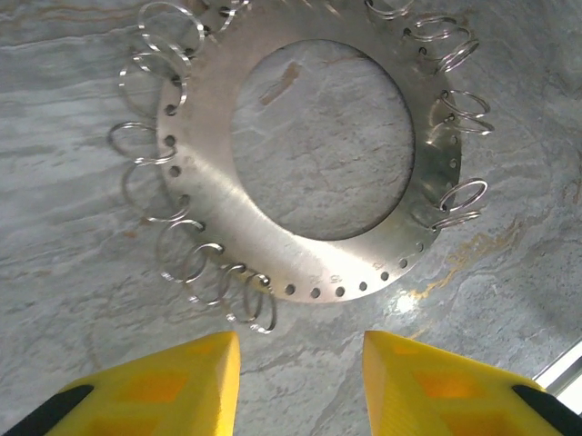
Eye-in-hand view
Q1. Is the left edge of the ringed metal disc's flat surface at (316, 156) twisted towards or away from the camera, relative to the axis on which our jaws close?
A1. Towards the camera.

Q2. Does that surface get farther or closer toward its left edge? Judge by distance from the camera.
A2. Closer.

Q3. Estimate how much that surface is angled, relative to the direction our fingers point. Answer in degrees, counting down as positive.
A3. -26

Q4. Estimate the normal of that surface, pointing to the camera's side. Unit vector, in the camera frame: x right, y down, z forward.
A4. x=0.29, y=0.00, z=-0.96

